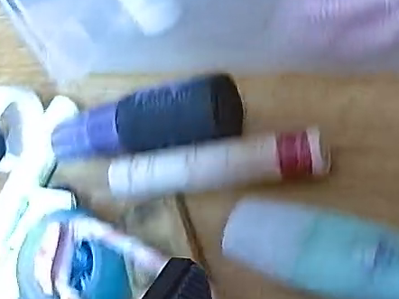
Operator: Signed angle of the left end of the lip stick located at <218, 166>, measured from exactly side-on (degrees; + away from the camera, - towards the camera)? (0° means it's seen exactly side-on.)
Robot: 25
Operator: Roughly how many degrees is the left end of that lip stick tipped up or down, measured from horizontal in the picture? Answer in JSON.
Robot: {"direction": "down", "degrees": 8}
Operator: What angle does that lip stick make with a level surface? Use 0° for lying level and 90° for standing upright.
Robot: 0 degrees
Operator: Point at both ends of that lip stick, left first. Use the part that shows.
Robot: <108, 181> and <328, 150>
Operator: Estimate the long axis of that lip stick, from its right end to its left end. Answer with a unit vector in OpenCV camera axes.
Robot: [-0.89, 0.14, 0.43]
